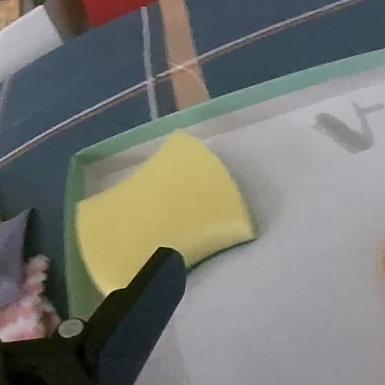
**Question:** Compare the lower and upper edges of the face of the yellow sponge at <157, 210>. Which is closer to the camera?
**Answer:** the lower edge

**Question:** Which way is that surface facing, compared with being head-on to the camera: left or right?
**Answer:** left

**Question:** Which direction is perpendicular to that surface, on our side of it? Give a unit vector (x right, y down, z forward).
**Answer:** (-0.34, -0.42, -0.84)

